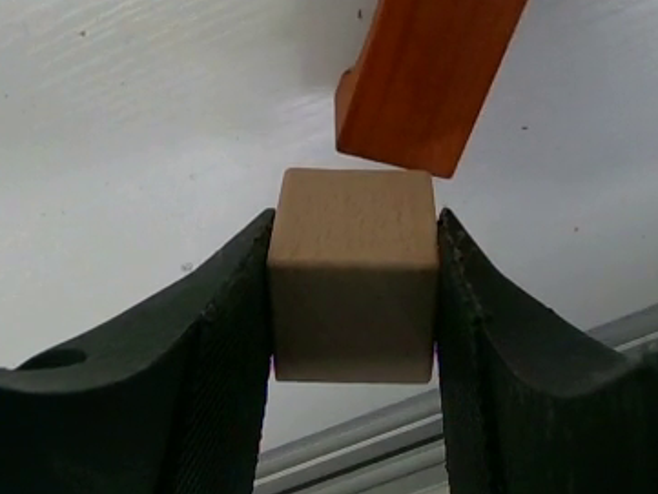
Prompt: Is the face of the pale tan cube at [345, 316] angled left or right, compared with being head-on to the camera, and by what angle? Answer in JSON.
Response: {"direction": "left", "degrees": 4}

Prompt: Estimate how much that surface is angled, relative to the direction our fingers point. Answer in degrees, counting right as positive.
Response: 0

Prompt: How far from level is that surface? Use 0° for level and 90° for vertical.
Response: 5°

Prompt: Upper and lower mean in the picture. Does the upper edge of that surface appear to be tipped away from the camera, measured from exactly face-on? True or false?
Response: false

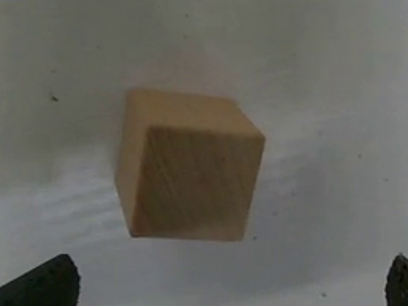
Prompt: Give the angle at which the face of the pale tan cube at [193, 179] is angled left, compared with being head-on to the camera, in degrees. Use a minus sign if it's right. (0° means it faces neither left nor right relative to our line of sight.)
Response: -15

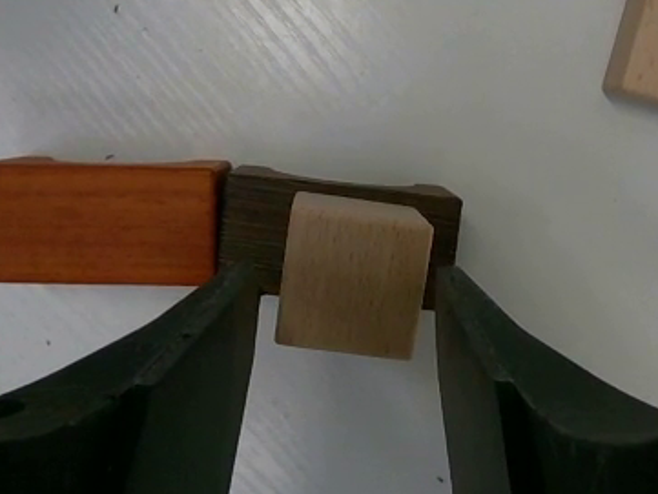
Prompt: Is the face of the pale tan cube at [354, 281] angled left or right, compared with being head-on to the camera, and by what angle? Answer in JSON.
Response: {"direction": "right", "degrees": 2}

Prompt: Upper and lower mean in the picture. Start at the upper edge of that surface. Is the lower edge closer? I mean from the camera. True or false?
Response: false

